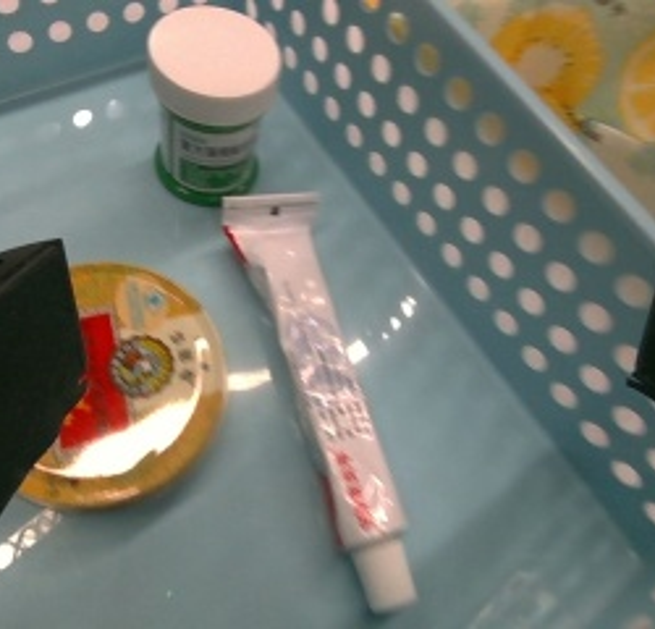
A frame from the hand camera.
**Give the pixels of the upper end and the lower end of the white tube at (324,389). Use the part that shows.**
(253,188) and (402,607)

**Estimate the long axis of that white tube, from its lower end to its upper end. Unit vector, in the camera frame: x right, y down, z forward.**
(-0.32, -0.86, 0.40)

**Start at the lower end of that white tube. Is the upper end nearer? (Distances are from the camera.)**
nope

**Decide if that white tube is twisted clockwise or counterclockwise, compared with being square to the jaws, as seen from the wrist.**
CCW

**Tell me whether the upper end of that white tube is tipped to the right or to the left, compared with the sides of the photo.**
left

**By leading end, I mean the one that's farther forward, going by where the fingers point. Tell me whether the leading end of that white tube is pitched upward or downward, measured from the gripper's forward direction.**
up

